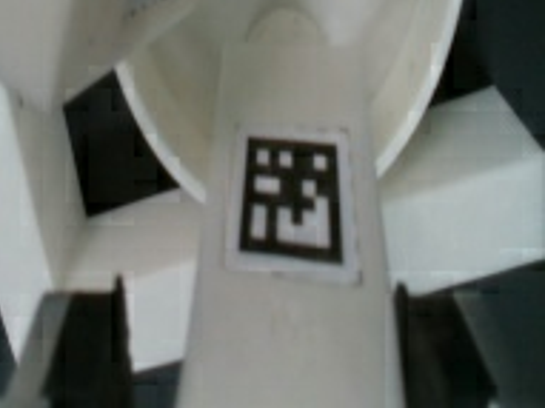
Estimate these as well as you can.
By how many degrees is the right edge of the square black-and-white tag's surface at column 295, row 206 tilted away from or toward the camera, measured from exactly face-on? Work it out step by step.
Normal (right, down, forward): [-0.07, -0.63, -0.77]
Result: 3 degrees toward
